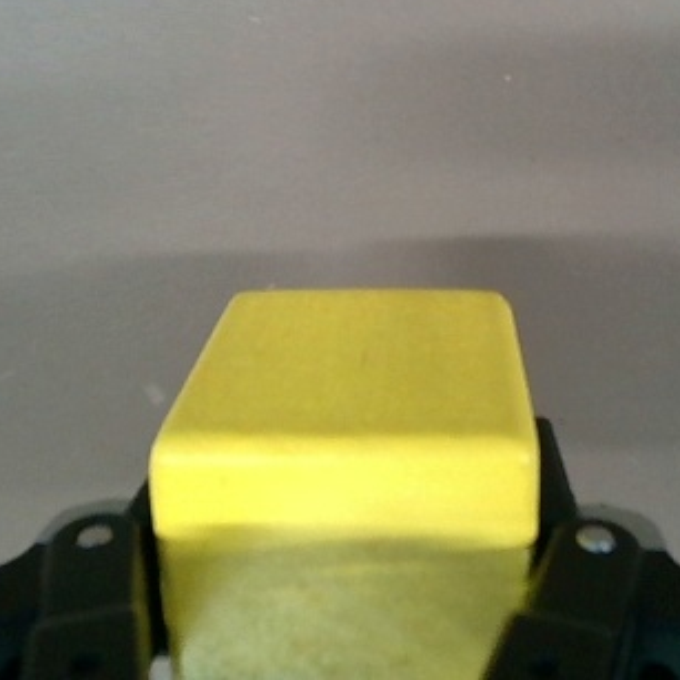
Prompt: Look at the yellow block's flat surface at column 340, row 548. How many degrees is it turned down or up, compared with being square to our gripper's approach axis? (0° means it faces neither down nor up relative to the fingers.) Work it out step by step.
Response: Normal (right, down, forward): x=-0.08, y=0.40, z=-0.92
Fingers: x=0.09, y=-0.32, z=0.94
Result: Down by 4°

